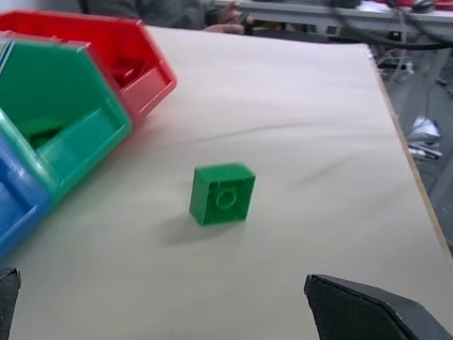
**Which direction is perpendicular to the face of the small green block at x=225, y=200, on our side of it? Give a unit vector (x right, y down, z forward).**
(0.47, 0.44, -0.77)

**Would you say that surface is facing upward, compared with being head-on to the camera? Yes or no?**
no

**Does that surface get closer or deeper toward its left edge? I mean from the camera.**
closer

